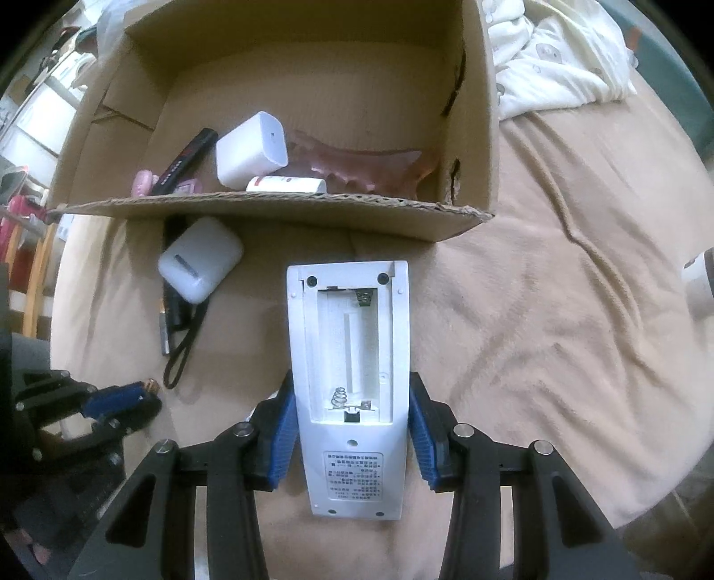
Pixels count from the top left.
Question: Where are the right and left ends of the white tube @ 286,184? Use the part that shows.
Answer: 327,186 and 246,184

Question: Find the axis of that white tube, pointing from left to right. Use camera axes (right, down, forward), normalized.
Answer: x=0.99, y=0.14, z=-0.09

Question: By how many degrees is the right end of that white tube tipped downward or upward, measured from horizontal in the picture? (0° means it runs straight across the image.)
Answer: 1° downward.

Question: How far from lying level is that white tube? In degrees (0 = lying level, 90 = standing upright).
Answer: 1°.

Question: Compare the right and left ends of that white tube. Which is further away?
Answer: The left end.

